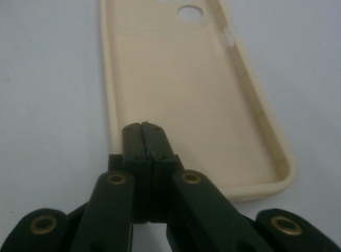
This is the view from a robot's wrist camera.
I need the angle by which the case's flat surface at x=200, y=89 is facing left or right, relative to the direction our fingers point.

Left by 3°.

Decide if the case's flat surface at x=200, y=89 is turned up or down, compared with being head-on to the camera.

Up.

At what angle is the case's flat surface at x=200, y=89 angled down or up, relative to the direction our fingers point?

Up by 43°.

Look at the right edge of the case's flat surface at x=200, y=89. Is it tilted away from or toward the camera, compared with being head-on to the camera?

Away.

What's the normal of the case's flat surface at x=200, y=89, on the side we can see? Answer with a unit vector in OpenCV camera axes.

(0.16, -0.42, -0.89)

